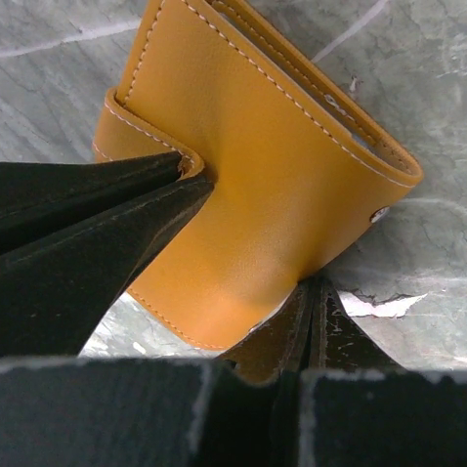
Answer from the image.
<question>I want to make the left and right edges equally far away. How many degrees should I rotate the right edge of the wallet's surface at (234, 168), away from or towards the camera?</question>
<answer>Turn it away from the camera by 30°</answer>
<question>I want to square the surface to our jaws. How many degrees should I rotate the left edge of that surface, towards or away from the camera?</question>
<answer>Turn it towards the camera by 16°</answer>
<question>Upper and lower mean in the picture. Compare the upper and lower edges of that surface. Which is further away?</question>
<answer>Lower</answer>
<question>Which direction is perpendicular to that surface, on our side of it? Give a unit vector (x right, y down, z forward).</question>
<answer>[-0.47, 0.49, -0.74]</answer>
